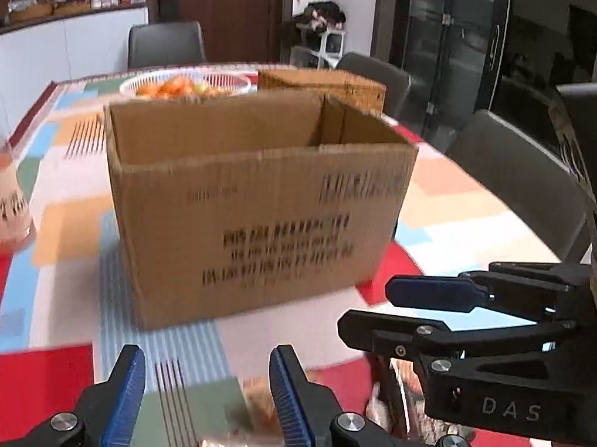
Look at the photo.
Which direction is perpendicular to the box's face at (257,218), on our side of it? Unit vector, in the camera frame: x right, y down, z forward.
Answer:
x=0.42, y=0.58, z=-0.70
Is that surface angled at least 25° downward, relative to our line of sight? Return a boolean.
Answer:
True
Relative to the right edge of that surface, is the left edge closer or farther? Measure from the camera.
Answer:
Closer
